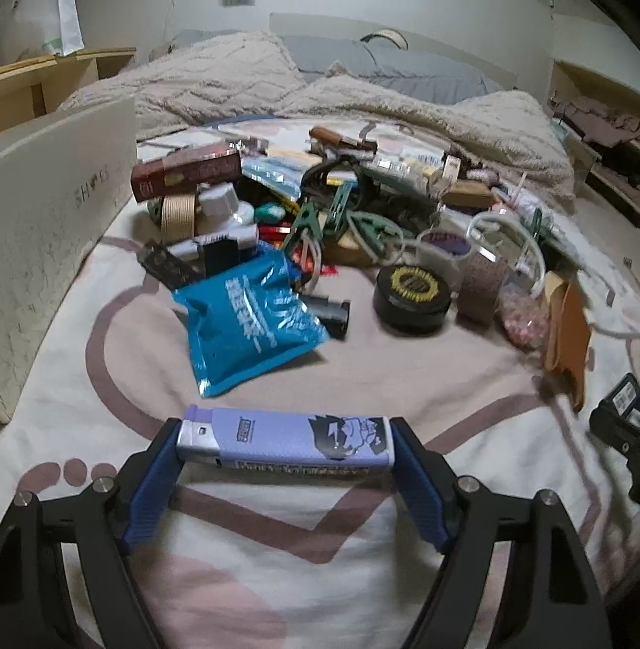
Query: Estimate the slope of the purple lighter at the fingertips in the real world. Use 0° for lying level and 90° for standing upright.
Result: 0°
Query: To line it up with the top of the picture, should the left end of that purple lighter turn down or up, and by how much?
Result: turn it 6° down
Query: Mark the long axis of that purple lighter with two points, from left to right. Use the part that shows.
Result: (178, 428) and (393, 451)
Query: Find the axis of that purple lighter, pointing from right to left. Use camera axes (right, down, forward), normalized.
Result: [-0.99, -0.09, -0.04]
